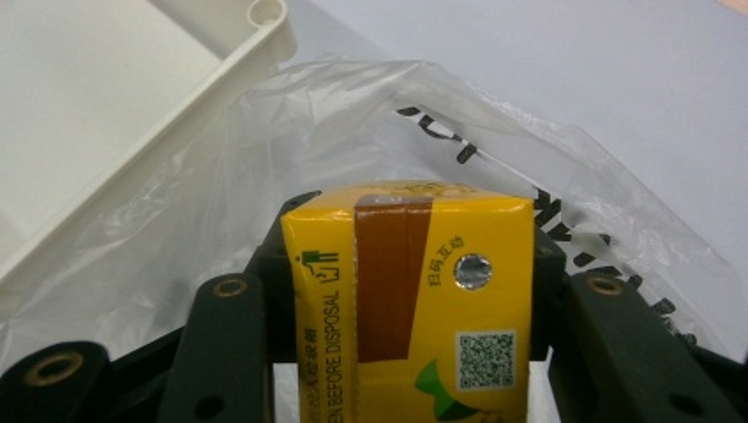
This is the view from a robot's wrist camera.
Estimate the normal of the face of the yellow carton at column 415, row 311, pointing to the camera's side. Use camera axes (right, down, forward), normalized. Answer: [-0.01, 0.15, -0.99]
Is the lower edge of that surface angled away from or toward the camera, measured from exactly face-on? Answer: Away from the camera
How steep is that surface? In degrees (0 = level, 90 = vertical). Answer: 26°
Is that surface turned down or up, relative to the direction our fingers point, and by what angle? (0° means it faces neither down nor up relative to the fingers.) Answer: 9° up
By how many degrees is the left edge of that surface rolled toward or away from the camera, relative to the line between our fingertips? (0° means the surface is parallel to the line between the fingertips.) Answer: 1° away from the camera
